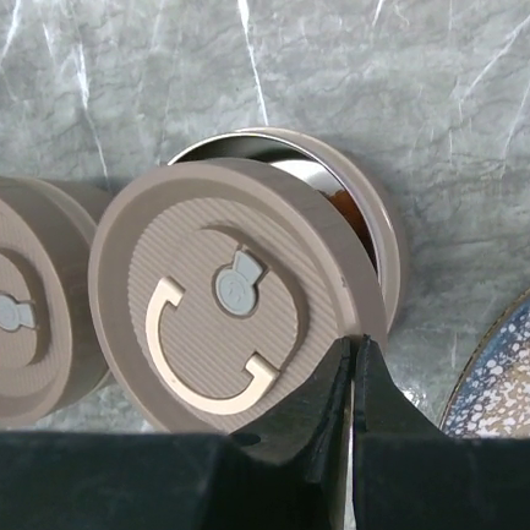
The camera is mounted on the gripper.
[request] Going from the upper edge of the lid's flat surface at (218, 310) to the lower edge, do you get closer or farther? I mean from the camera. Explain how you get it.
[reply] Normal (right, down, forward): [-0.59, 0.21, -0.78]
Result: Farther.
